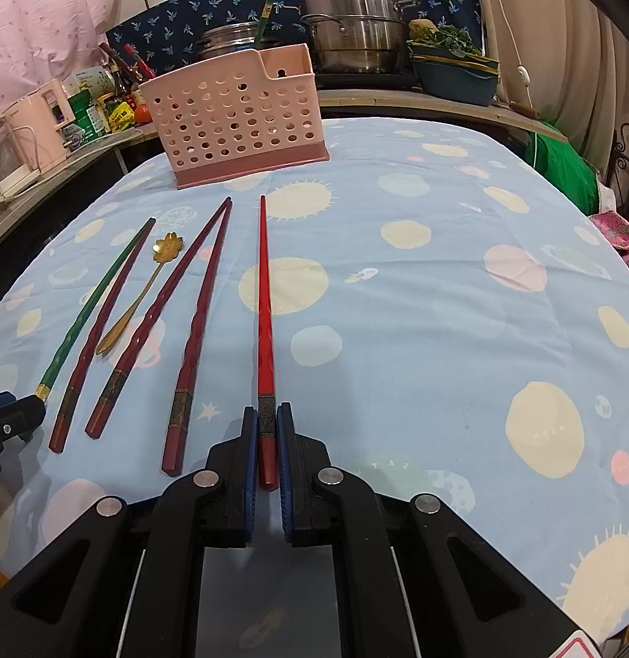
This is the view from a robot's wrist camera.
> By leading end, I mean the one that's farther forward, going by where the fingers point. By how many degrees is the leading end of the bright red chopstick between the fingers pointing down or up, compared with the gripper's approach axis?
33 deg up
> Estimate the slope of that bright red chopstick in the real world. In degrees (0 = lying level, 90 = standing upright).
2 deg
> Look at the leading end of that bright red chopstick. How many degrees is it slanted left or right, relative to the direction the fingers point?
2 deg left
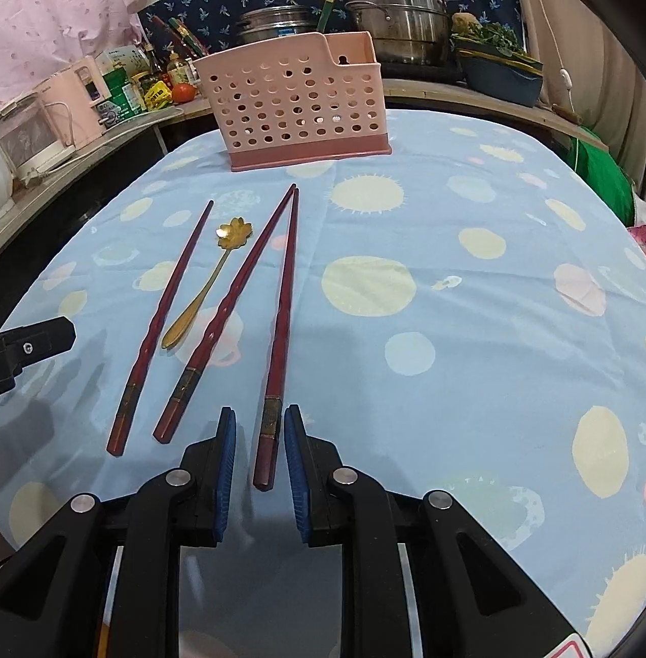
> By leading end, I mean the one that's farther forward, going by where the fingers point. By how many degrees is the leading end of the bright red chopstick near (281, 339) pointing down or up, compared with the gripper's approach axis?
38 deg up
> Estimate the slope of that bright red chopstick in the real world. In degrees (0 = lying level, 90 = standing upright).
1 deg
